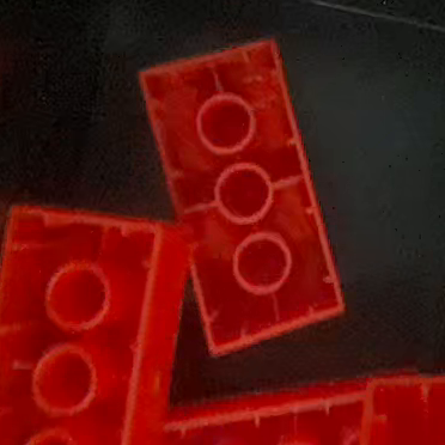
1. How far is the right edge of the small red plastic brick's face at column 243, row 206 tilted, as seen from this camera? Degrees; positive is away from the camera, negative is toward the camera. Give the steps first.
Normal (right, down, forward): (-0.14, 0.01, -0.99)
Result: -7
